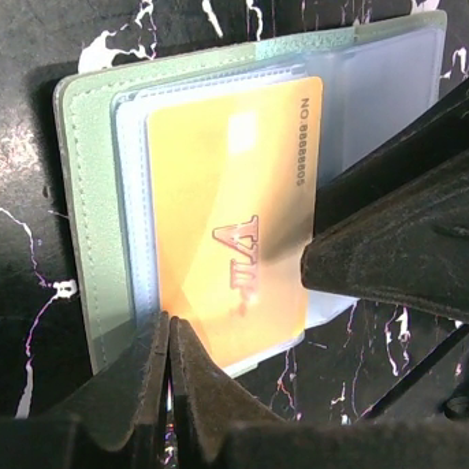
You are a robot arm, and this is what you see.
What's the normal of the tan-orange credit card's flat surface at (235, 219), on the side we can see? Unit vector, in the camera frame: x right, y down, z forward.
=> (0.58, 0.35, -0.73)
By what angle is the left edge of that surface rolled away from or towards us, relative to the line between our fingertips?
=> 30 deg towards
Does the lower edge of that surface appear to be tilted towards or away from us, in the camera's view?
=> away
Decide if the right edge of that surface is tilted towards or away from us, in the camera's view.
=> away
